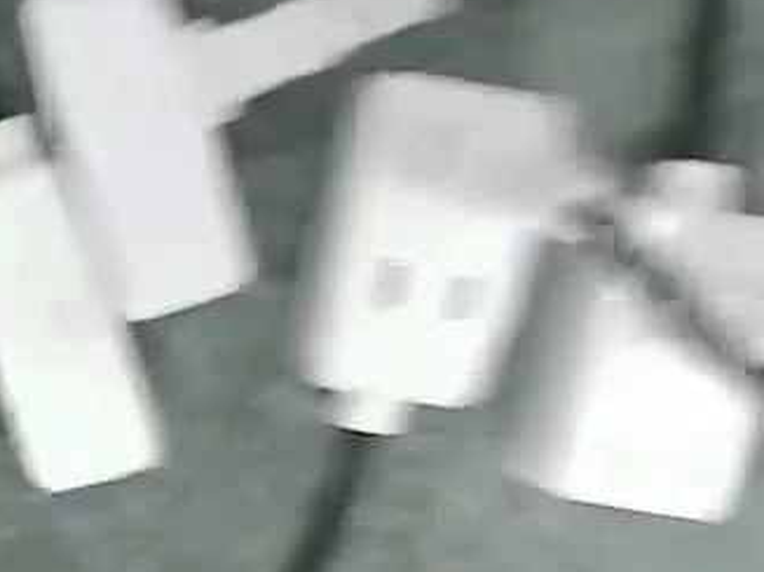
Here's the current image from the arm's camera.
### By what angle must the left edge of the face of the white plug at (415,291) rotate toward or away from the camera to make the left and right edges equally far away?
turn it away from the camera by 14 degrees

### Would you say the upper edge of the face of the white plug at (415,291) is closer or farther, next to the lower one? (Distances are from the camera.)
closer

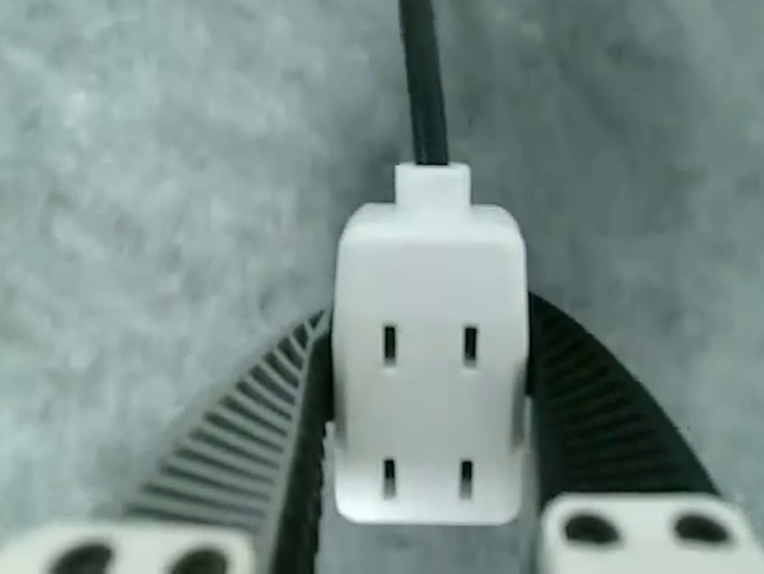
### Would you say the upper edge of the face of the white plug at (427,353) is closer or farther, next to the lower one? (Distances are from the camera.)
closer

